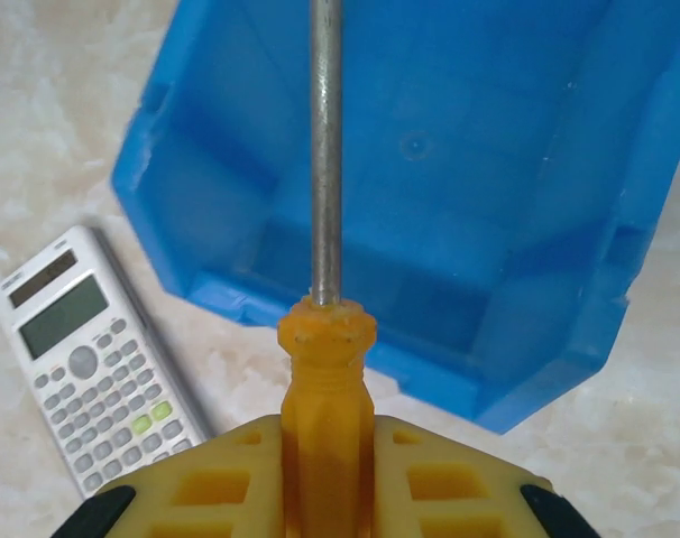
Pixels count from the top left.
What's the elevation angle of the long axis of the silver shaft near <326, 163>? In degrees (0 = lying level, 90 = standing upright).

14°

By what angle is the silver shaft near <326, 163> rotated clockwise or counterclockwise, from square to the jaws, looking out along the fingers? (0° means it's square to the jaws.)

0°

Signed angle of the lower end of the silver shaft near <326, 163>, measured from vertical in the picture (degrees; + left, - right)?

0

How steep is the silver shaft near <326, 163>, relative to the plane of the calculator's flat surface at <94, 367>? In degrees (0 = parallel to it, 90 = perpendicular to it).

15°

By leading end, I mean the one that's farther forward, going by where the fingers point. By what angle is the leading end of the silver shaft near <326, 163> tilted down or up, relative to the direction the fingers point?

74° up

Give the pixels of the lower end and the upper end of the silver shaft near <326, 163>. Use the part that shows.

<325, 304> and <327, 0>

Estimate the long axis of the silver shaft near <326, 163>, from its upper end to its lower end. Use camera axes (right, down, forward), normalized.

[-0.01, 0.99, 0.17]

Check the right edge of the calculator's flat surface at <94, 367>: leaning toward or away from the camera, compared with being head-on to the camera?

toward

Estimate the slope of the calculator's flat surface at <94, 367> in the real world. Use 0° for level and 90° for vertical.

1°

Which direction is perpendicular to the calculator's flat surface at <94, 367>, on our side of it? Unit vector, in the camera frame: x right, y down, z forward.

[-0.16, -0.10, -0.98]

